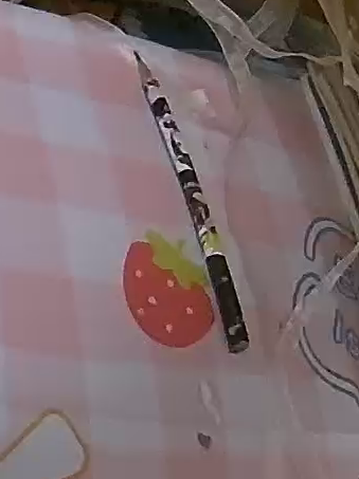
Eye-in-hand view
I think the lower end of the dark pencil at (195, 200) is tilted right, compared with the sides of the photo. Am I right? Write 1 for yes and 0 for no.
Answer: 1
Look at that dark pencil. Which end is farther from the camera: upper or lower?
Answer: the upper end
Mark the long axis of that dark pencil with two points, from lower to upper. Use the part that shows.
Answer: (240, 352) and (136, 54)
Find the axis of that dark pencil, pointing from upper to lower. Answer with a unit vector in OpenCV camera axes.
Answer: [0.29, 0.84, -0.46]
